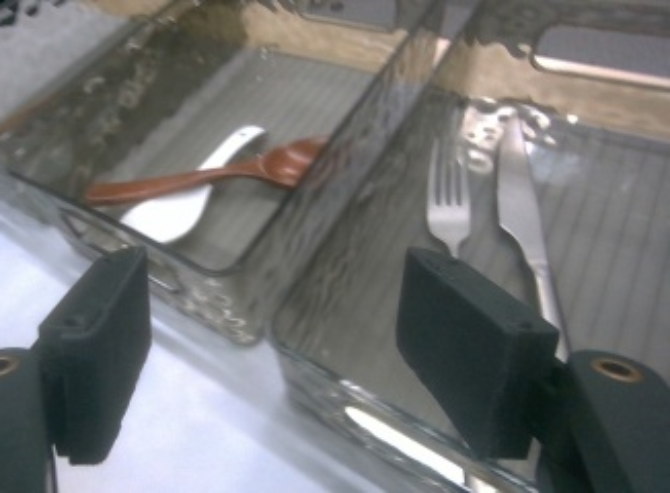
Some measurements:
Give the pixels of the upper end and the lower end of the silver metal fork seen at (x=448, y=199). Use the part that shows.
(x=441, y=139) and (x=454, y=257)
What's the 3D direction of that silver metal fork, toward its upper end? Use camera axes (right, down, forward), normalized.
x=0.05, y=-0.82, z=0.57
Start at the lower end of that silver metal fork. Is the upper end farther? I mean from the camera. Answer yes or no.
yes
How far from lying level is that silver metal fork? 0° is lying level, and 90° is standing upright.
0 degrees
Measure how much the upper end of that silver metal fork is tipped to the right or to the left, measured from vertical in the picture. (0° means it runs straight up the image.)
7 degrees left
